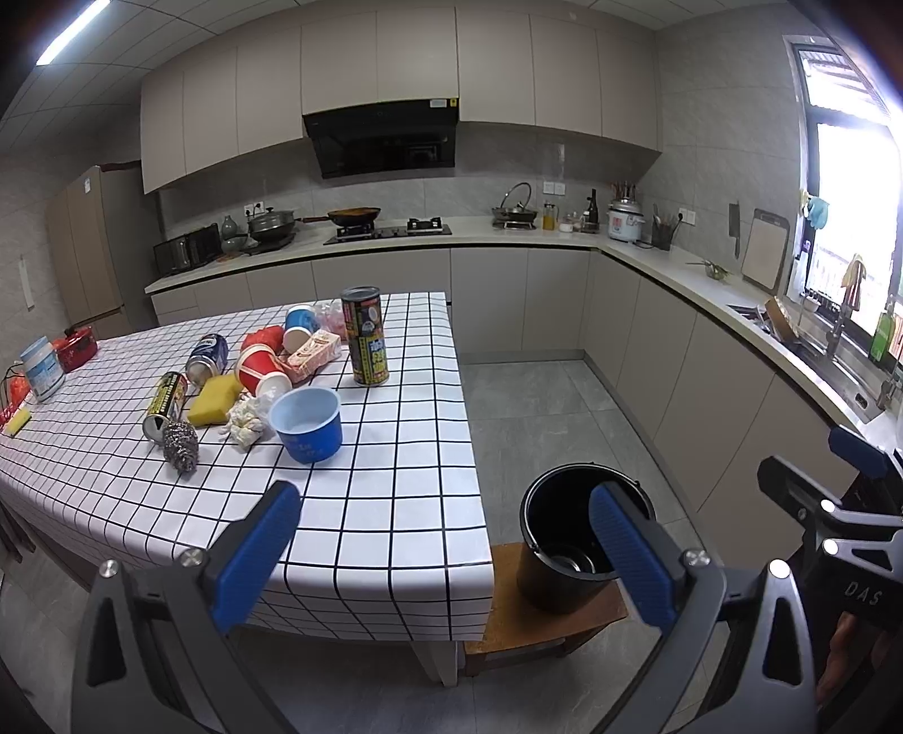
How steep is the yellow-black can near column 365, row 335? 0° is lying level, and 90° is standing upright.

89°

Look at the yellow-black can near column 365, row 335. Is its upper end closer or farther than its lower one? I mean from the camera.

Closer

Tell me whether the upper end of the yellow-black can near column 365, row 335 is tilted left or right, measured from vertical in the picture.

Left

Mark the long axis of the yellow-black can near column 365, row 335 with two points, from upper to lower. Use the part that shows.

column 358, row 286 and column 373, row 385

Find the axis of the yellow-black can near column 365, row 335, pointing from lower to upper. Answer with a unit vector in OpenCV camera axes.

(-0.02, -0.87, -0.49)

